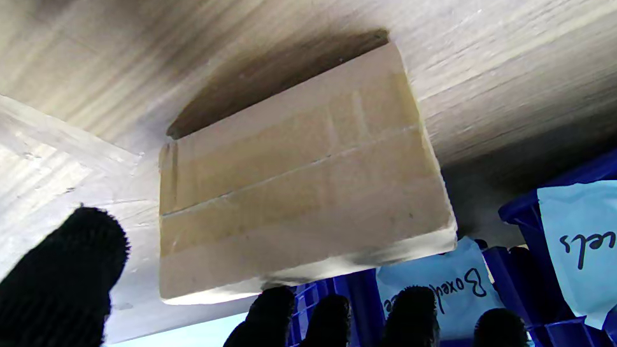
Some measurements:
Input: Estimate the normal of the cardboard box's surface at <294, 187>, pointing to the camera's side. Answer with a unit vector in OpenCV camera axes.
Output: x=-0.38, y=-0.36, z=-0.85
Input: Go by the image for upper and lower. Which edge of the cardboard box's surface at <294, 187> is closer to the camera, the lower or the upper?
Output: lower
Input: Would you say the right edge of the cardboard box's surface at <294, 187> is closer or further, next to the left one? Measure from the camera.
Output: closer
